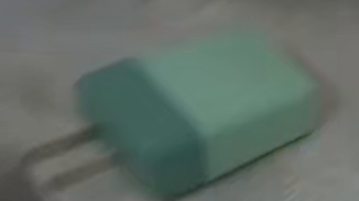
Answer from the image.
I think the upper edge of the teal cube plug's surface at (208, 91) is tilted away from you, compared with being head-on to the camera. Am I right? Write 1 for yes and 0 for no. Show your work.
Normal (right, down, forward): (-0.11, -0.70, -0.71)
Result: 1
